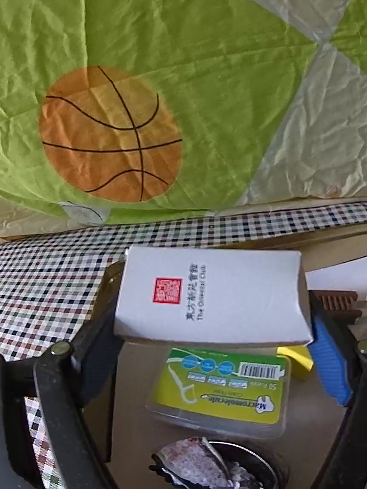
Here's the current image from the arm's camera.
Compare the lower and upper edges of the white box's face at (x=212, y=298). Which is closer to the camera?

Lower.

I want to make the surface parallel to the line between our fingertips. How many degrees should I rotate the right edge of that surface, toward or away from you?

Turn it 2° away from me.

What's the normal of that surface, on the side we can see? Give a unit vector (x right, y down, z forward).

[-0.12, -0.57, -0.81]

